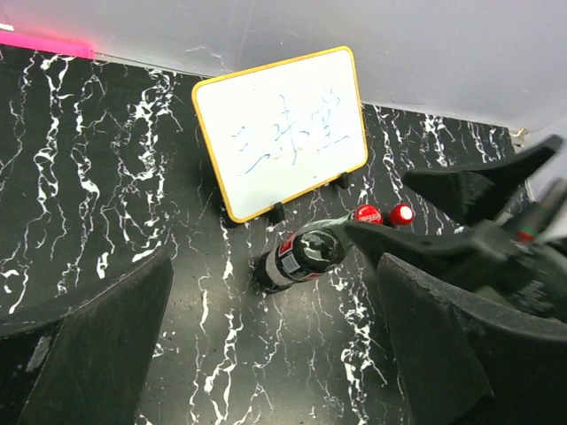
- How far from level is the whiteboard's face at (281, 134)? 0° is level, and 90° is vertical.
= 33°
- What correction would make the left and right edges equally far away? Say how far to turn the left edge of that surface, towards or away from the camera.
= turn it 33° away from the camera
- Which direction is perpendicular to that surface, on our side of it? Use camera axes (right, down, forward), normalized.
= (0.55, 0.19, -0.81)
